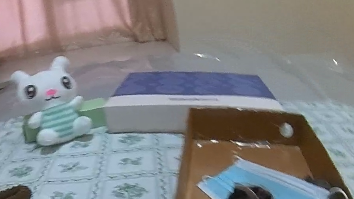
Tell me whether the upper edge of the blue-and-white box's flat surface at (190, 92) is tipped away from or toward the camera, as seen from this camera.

Away from the camera.

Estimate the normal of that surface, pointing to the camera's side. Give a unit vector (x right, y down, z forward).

x=-0.06, y=-0.94, z=-0.32

